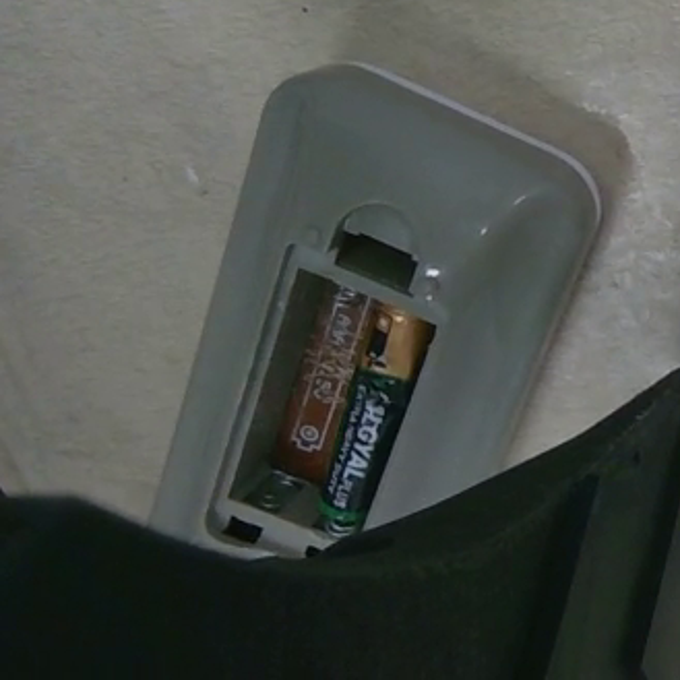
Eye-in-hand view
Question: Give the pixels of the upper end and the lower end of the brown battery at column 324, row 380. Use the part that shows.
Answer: column 355, row 287 and column 291, row 479

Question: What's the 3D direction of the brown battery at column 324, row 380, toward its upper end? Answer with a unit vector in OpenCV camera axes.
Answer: (0.20, -0.76, -0.62)

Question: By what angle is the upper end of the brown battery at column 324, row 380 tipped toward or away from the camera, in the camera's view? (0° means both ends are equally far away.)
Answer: toward the camera by 41 degrees

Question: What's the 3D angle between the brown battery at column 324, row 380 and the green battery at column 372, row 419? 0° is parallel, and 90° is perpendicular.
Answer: 4 degrees

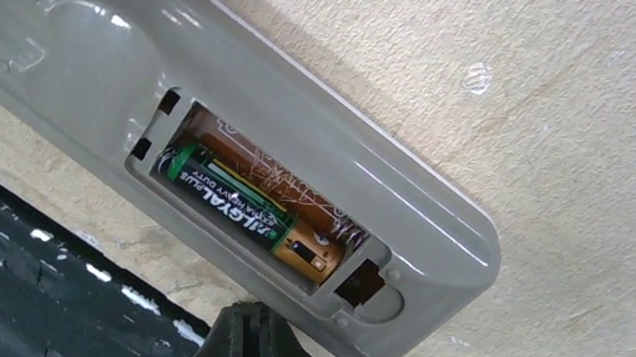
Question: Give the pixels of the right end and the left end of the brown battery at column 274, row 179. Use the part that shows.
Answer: column 358, row 243 and column 191, row 115

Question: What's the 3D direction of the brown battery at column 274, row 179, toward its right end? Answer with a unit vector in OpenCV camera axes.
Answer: (0.79, 0.61, 0.09)

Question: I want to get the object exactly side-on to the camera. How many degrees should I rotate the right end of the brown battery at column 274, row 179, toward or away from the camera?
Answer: turn it toward the camera by 1 degree

